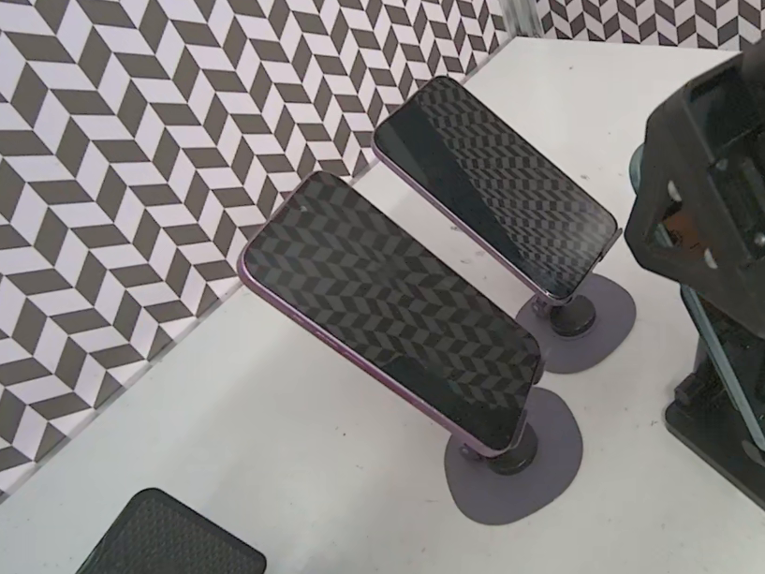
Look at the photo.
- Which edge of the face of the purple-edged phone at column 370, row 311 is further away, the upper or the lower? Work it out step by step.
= Normal (right, down, forward): (0.40, -0.36, -0.84)
Result: upper
